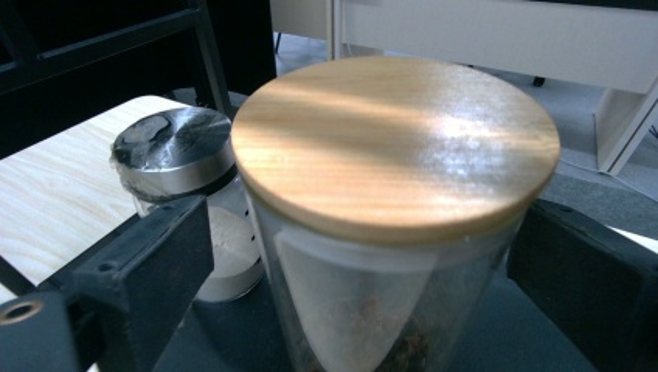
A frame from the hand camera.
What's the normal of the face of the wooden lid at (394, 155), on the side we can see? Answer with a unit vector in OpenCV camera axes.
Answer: [-0.04, -0.75, -0.67]
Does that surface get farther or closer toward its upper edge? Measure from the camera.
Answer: Farther
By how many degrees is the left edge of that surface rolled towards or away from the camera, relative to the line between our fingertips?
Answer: Away by 3°
